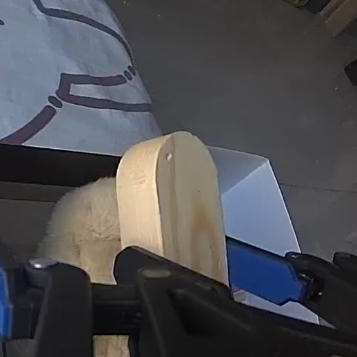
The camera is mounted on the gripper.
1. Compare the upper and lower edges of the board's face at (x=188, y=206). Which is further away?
the upper edge
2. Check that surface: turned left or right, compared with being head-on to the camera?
right
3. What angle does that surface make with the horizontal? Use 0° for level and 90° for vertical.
18 degrees
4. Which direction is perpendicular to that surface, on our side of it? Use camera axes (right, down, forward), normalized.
x=0.74, y=-0.17, z=-0.66
